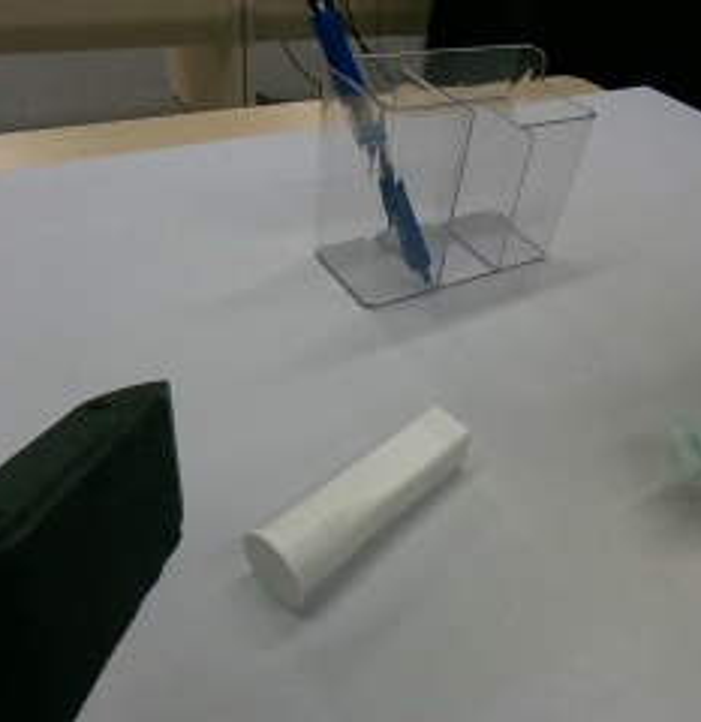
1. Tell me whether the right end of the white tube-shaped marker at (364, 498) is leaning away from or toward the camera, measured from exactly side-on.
Away
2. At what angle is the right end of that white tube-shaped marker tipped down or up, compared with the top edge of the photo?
38 degrees up
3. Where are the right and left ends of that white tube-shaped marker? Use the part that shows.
(462, 422) and (259, 580)
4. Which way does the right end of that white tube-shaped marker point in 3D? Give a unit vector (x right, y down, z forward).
[0.70, -0.40, 0.60]
